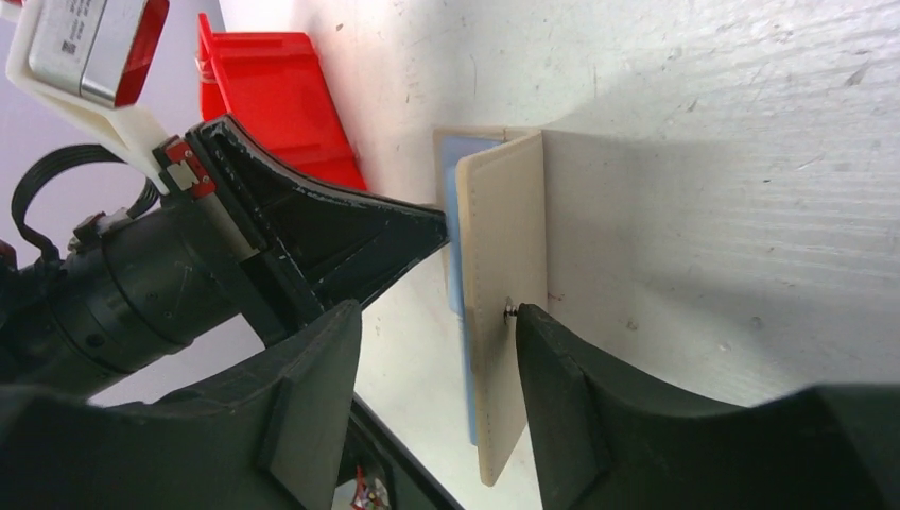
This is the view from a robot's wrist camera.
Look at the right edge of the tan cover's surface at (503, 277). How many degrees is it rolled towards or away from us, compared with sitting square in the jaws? away from us by 61 deg
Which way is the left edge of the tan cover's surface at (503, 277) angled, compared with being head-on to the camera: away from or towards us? towards us
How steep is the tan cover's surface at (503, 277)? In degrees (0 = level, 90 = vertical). 62 deg
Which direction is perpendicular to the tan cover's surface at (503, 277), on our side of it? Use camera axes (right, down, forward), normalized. x=0.88, y=0.06, z=-0.48
